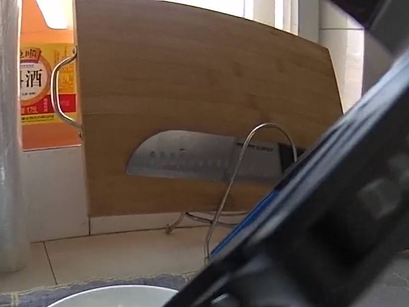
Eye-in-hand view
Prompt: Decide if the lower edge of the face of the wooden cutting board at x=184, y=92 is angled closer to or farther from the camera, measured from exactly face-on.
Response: Closer

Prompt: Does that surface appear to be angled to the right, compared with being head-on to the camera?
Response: Yes

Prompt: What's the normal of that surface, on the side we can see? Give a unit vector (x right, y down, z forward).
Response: (0.50, -0.22, -0.84)

